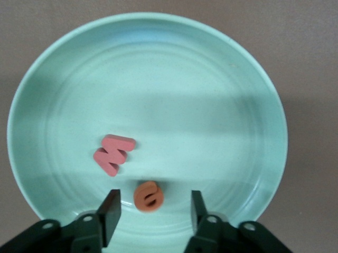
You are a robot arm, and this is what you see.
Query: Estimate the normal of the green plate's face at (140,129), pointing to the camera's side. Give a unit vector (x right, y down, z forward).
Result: (0.04, 0.32, -0.95)
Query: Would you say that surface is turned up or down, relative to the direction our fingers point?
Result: Down
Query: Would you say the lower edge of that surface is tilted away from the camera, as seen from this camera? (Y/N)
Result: Y
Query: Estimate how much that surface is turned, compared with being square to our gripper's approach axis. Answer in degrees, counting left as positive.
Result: -2
